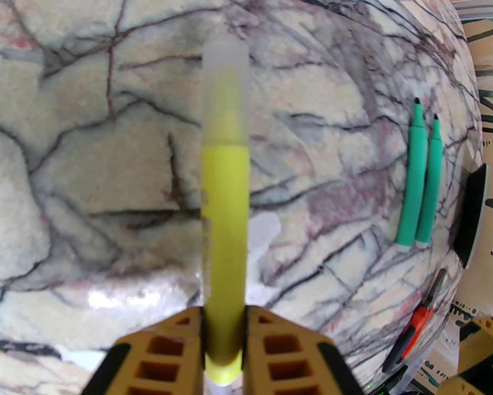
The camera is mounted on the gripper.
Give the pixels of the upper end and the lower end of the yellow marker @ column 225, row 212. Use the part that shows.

column 225, row 34 and column 224, row 386

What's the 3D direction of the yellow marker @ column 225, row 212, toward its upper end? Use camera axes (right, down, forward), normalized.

[0.01, -1.00, -0.09]

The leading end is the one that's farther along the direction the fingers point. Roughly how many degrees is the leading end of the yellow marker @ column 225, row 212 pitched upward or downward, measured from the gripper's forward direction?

upward by 66 deg

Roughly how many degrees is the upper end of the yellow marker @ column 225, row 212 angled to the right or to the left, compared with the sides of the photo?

0 deg

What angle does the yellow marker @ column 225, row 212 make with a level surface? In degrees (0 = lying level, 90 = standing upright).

6 deg

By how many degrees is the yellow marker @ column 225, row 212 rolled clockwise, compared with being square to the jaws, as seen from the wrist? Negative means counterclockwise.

0

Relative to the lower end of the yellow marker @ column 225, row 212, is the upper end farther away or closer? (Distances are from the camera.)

closer

